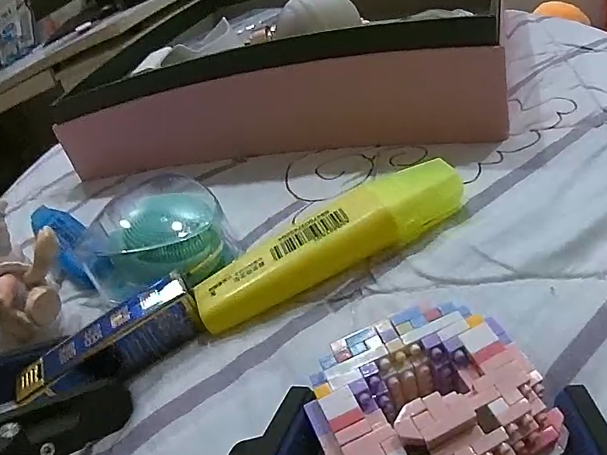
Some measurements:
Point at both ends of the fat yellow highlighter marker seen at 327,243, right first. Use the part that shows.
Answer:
458,174 and 199,317
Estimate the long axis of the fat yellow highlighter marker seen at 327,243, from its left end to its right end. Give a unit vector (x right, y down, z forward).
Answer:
(0.88, -0.47, 0.05)
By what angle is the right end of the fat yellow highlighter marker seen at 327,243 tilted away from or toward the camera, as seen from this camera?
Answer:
5° away
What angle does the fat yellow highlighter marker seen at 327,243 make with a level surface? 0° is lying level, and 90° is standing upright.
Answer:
4°
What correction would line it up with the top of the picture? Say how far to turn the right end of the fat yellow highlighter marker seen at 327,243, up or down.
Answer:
Turn it 29° down
